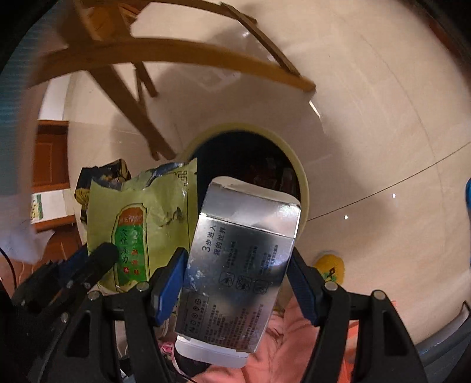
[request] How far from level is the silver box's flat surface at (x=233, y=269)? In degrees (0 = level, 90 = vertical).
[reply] 27 degrees
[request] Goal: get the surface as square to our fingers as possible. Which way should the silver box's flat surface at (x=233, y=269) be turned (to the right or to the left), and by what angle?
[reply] turn it 3 degrees to the right
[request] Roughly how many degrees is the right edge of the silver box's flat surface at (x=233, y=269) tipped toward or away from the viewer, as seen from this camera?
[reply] 3 degrees toward the viewer
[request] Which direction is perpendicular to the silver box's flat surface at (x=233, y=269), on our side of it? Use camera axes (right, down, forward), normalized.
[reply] x=-0.05, y=-0.24, z=-0.97
